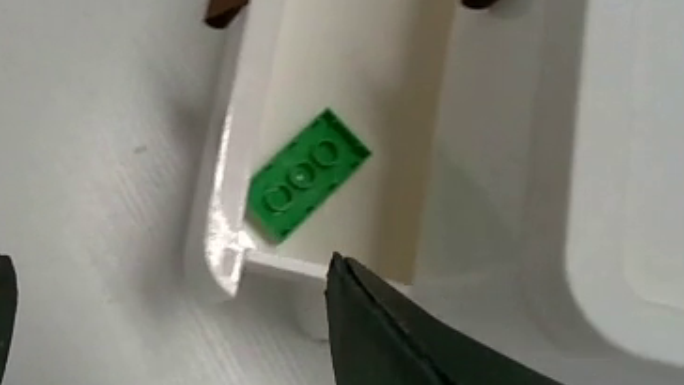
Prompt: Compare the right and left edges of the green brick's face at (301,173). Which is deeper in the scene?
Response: Right.

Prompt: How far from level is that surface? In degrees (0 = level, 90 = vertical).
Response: 1°.

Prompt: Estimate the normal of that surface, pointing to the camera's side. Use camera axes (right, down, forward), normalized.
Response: [0.34, -0.19, -0.92]

